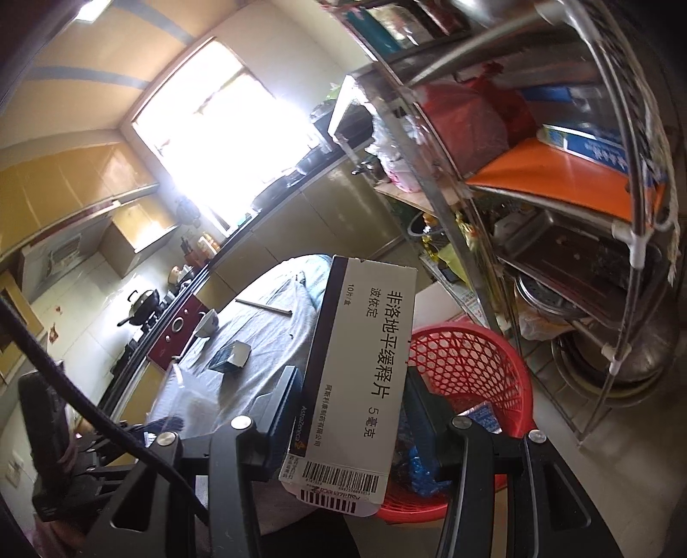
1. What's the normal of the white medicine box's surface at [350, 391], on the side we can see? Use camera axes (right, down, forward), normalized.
x=-0.10, y=-0.55, z=-0.83
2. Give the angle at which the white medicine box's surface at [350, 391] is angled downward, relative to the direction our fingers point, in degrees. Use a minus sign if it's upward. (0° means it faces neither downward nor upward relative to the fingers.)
-43
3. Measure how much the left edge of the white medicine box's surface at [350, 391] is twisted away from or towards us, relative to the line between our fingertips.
5° away from us.
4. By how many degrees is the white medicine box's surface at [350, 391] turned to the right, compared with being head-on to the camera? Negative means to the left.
-5
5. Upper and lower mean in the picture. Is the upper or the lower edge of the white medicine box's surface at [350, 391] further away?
The upper edge.
